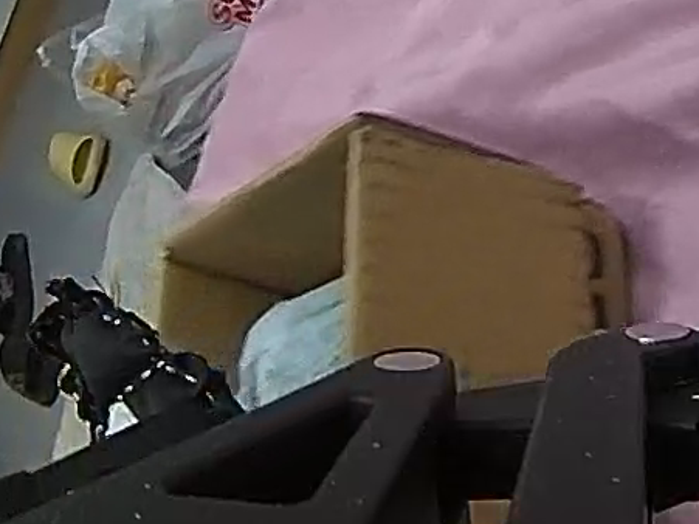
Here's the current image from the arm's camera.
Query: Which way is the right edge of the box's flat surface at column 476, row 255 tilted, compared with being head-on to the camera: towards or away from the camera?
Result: Away.
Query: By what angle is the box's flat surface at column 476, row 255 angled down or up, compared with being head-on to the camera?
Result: 19 deg up.
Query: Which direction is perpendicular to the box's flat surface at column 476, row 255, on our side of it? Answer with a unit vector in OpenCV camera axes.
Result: [0.36, -0.28, -0.89]
